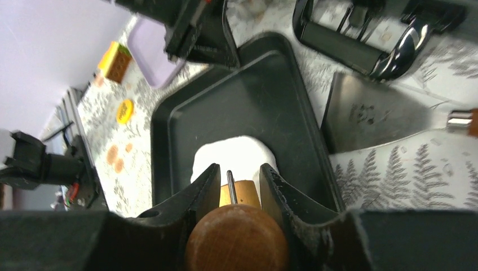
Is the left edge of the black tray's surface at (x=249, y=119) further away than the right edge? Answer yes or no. Yes.
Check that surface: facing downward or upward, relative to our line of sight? Up.
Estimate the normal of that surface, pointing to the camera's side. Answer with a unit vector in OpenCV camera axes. [-0.57, -0.26, -0.78]
